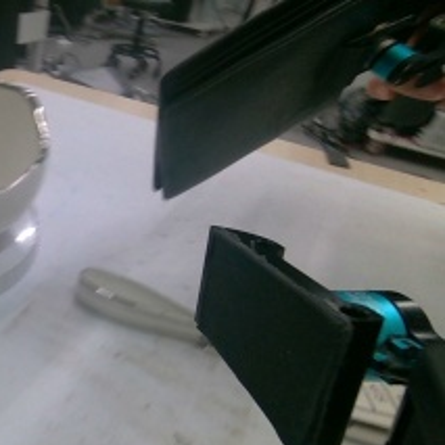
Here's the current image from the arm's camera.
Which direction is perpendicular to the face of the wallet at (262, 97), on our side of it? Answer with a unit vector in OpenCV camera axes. [0.54, 0.72, -0.44]
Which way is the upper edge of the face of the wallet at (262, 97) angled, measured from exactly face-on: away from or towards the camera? Towards the camera.
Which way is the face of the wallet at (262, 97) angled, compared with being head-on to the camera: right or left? Right.
